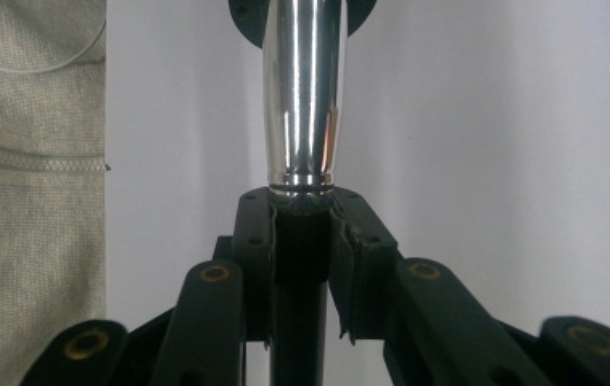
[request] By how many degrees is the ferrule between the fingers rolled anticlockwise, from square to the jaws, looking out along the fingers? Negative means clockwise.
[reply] 0
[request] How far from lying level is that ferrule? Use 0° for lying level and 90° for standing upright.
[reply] 24 degrees
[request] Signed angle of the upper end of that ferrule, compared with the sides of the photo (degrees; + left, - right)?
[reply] -2
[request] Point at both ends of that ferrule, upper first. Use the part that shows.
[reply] (x=305, y=0) and (x=298, y=189)
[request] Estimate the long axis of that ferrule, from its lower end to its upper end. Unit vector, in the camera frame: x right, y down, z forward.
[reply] (0.04, -0.94, -0.35)
